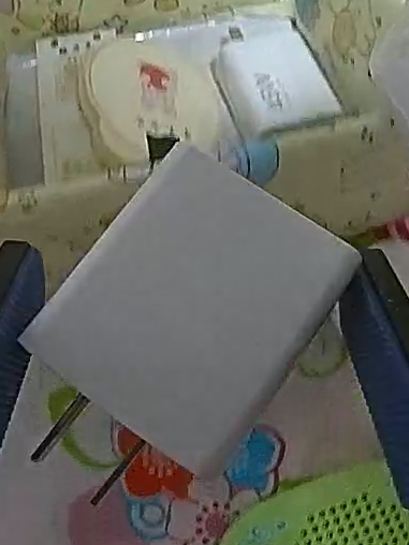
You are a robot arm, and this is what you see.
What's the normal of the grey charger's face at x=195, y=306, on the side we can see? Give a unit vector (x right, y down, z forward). (0.02, -0.25, -0.97)
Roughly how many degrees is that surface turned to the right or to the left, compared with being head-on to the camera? 0 degrees
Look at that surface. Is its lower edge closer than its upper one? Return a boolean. True
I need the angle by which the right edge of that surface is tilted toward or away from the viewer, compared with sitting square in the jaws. 1 degree toward
